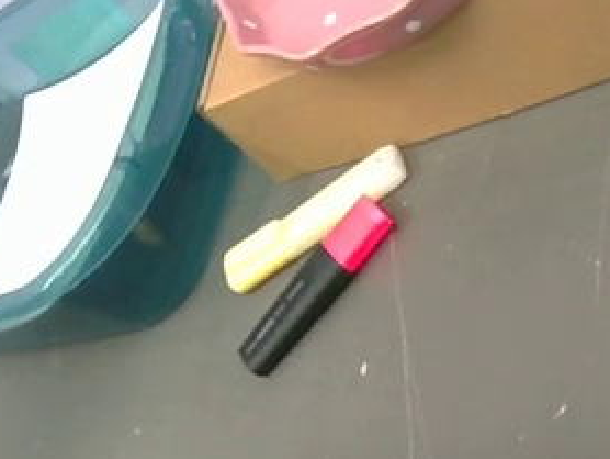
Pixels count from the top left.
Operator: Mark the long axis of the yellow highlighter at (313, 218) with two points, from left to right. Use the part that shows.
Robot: (225, 280) and (402, 156)
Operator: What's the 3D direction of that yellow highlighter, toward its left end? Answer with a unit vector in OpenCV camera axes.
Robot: [-0.76, 0.52, 0.40]
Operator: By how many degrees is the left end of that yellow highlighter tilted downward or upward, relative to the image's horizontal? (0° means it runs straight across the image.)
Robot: downward by 35°
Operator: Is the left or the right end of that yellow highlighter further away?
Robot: the left end
